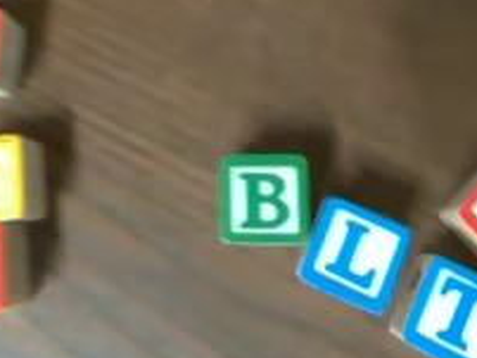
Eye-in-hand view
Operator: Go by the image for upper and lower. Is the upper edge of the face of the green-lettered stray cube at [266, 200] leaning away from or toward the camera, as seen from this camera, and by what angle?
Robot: Away from the camera by 3°
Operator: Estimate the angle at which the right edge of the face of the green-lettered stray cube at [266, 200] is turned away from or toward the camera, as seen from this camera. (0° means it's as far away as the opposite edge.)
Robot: Toward the camera by 1°
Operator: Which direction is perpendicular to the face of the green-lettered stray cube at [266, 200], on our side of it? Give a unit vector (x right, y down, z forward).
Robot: x=-0.06, y=-0.08, z=-1.00
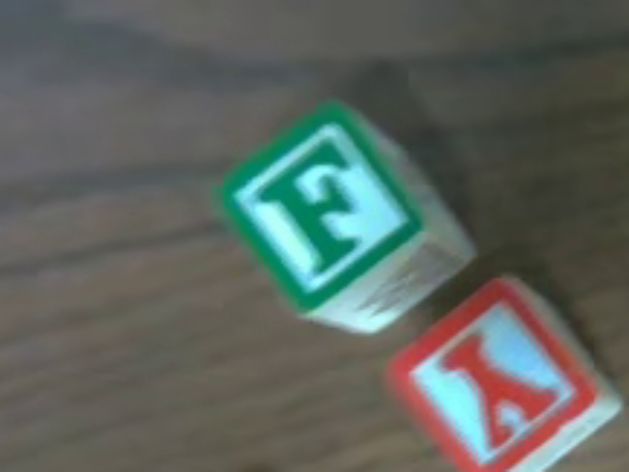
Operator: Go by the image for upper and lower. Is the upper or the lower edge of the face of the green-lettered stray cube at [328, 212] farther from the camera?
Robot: The upper edge
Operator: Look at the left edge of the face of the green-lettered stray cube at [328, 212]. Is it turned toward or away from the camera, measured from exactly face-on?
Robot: Away from the camera
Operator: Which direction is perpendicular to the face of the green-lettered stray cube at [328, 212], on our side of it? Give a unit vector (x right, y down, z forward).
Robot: x=-0.40, y=-0.18, z=-0.90
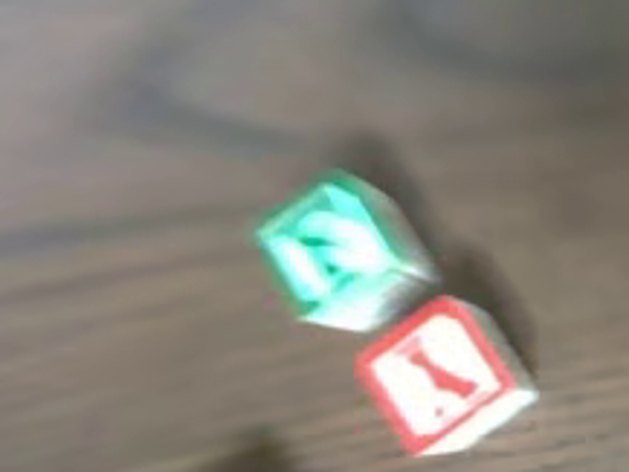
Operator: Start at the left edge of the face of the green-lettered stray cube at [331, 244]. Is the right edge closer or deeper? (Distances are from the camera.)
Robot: Closer
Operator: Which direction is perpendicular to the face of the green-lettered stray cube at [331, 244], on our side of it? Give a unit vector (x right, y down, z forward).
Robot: x=-0.44, y=-0.13, z=-0.89
